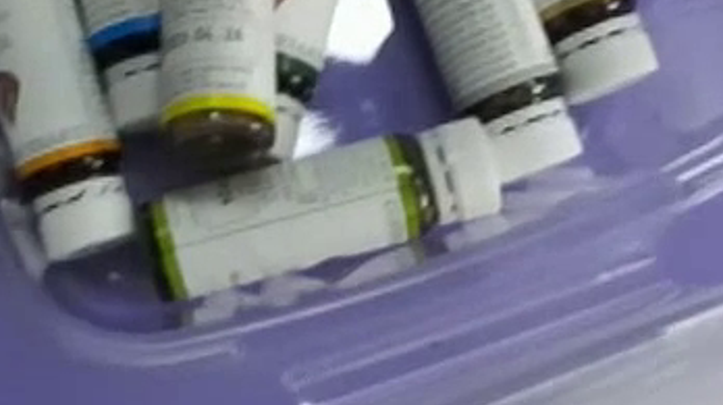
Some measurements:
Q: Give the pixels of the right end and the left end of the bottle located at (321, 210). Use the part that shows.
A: (498, 161) and (149, 257)
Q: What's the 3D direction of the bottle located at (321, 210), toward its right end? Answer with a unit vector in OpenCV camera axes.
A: x=0.96, y=-0.26, z=0.08
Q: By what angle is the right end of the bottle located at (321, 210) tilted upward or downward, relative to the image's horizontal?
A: Up by 15°
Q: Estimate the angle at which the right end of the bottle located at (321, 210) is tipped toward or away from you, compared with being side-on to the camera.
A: Away by 3°
